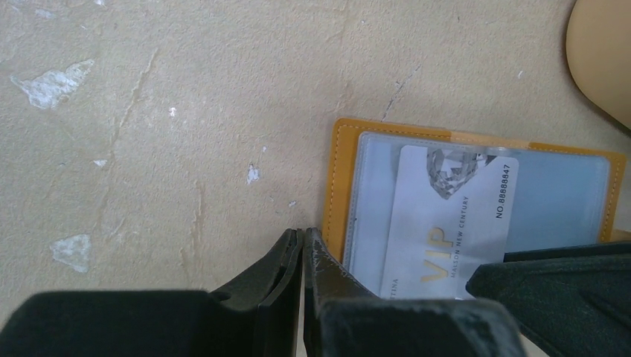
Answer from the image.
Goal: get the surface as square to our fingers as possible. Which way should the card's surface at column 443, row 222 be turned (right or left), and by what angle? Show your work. Normal (right, down, forward): (0.05, 0.11, -0.99)
Fingers: (0.01, -0.73, 0.68)
Result: Turn it left by 4°
